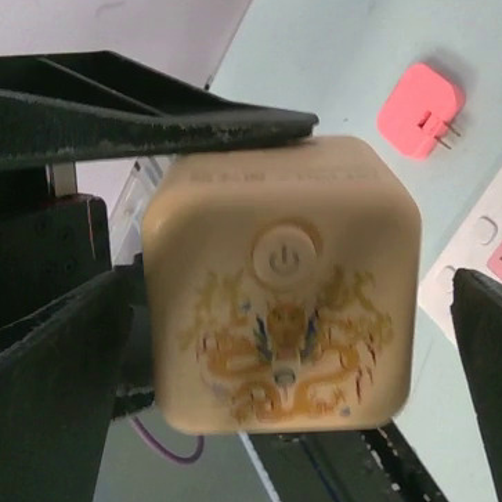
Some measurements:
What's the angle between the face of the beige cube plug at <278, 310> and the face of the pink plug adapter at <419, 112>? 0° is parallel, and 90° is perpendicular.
54°
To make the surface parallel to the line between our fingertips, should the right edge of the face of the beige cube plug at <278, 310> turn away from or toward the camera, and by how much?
Turn it 3° toward the camera
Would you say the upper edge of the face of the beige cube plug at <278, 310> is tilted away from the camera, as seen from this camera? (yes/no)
No
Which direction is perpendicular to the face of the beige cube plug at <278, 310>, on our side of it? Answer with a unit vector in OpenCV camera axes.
x=-0.02, y=0.37, z=-0.93
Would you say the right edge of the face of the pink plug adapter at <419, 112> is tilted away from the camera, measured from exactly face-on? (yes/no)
No
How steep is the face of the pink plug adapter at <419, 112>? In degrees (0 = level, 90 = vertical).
2°
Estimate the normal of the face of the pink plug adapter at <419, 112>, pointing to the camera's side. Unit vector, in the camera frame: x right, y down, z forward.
x=-0.76, y=-0.06, z=-0.65
